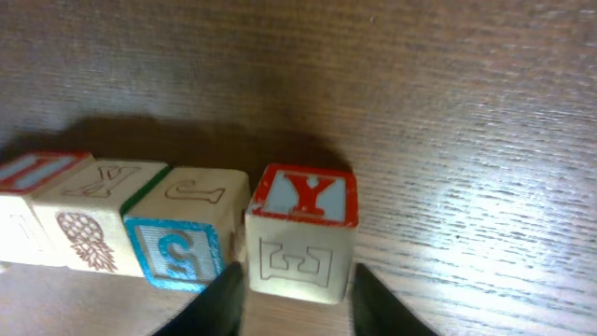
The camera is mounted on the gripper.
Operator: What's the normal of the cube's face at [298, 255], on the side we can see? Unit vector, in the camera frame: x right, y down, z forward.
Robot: (-0.14, 0.43, -0.89)
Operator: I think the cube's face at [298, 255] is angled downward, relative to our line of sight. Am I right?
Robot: Yes.
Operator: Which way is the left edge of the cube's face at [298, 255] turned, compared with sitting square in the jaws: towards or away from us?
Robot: Away.
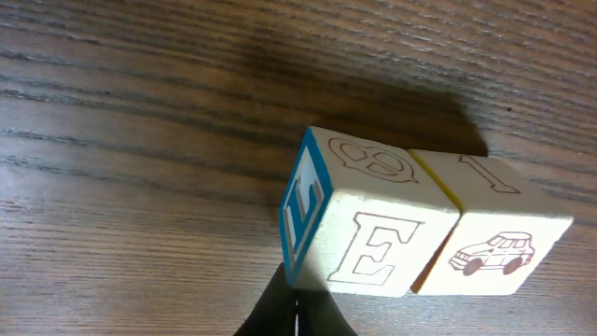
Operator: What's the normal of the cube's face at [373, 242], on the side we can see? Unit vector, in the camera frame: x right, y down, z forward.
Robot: (0.09, 0.49, -0.87)
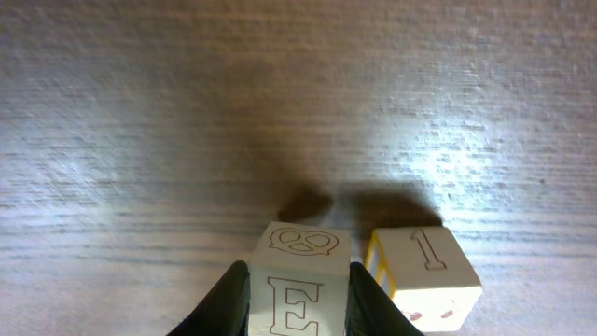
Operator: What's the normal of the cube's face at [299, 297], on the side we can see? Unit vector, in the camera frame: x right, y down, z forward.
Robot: (-0.09, 0.21, -0.97)
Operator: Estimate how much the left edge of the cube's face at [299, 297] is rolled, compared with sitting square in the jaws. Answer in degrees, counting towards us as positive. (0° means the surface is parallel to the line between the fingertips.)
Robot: -5
